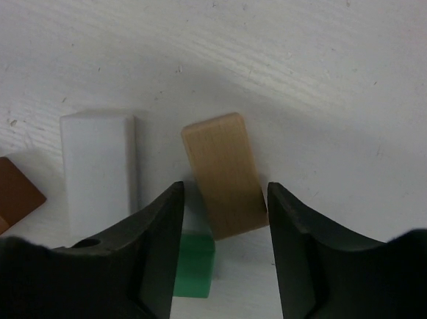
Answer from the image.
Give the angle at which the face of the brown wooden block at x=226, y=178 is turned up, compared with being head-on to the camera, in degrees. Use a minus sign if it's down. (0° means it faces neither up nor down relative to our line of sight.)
-16
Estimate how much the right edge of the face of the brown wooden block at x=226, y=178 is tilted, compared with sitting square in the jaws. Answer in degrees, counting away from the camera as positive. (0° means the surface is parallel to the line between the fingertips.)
4
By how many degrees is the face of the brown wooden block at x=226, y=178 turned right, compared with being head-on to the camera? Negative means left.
3
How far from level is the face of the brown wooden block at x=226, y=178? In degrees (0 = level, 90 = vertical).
2°
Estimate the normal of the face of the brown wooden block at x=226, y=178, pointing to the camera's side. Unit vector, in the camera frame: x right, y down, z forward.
[0.01, 0.21, -0.98]
